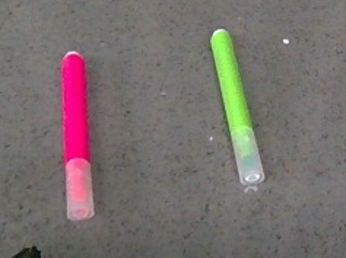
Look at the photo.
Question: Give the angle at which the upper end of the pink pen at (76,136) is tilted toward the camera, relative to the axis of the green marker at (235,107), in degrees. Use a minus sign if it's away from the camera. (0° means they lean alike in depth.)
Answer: 0

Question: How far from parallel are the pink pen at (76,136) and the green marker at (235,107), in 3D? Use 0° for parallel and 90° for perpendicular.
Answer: 2 deg

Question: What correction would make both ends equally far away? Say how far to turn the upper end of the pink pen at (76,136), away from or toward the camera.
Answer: Turn it 41 deg toward the camera

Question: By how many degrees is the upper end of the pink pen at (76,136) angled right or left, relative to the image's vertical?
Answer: 3 deg left

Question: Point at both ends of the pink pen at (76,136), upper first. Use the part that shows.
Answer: (73,51) and (80,220)

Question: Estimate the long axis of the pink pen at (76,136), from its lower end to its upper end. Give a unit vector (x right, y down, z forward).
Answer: [-0.13, -0.76, 0.64]

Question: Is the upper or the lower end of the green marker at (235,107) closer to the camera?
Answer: The lower end

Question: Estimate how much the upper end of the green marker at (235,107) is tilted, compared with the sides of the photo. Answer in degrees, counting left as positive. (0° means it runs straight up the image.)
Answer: 13

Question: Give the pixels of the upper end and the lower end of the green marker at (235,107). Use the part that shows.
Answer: (218,29) and (253,184)

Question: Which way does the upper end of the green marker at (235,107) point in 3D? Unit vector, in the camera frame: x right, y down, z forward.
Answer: [-0.10, -0.76, 0.65]

